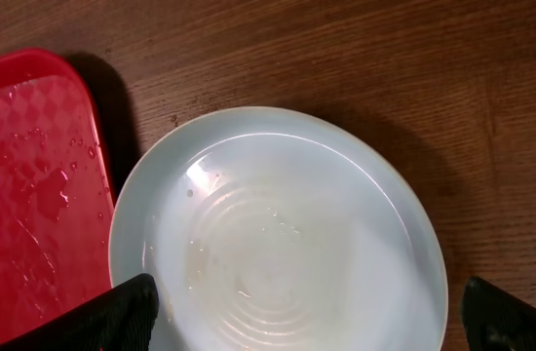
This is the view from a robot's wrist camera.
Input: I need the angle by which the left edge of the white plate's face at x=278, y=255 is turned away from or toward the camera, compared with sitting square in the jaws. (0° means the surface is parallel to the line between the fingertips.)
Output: 13 deg away
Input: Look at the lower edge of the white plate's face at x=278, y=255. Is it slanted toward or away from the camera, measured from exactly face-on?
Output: Away
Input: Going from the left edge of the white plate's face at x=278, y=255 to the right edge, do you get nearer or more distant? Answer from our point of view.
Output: Nearer
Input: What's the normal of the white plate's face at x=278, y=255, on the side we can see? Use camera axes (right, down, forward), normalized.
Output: x=-0.36, y=0.14, z=-0.92
